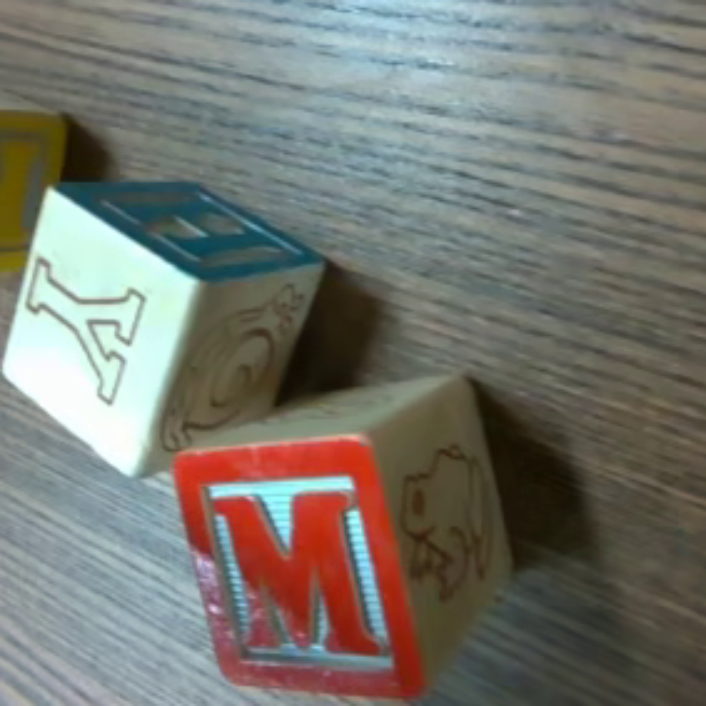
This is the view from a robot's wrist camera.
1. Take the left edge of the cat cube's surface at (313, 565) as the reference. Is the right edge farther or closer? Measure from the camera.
closer
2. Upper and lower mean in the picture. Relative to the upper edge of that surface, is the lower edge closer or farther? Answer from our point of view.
farther
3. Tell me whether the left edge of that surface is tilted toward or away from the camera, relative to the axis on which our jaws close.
away
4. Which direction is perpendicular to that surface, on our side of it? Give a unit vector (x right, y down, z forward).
(-0.48, 0.21, -0.85)
